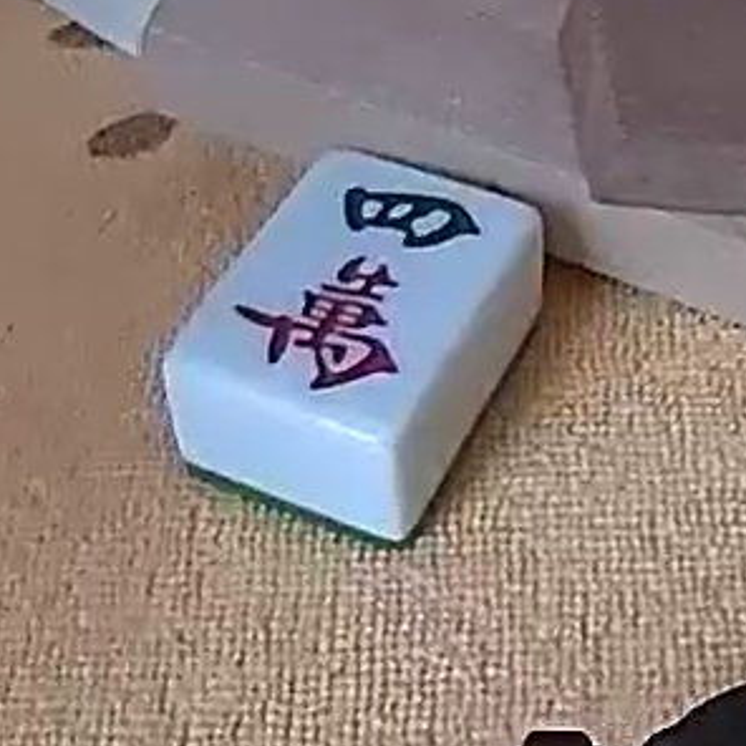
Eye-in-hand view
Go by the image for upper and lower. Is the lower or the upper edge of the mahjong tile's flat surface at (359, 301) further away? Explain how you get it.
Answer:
Normal (right, down, forward): (-0.06, -0.65, -0.75)
Result: Upper.
